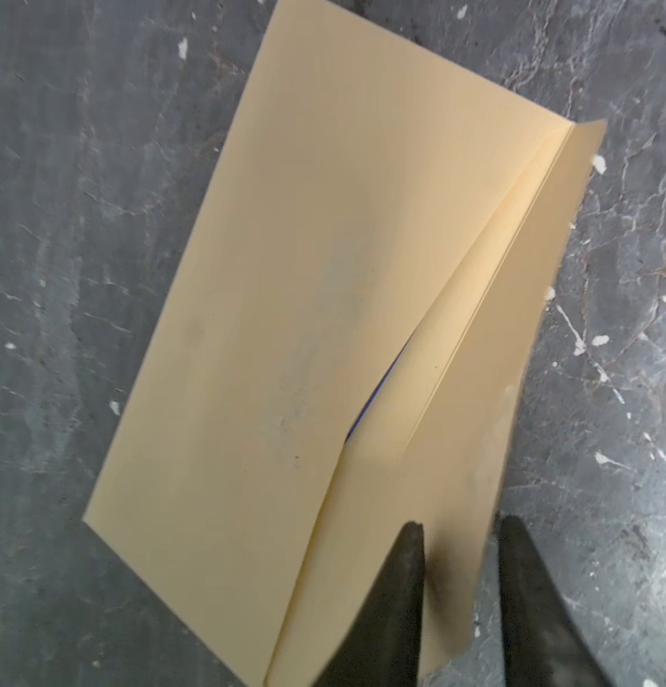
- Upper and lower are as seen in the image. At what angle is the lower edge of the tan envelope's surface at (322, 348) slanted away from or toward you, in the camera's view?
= 6° away from me
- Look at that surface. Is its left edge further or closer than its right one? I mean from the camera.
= Further
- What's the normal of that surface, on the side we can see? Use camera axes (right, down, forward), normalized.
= x=-0.56, y=0.08, z=-0.82
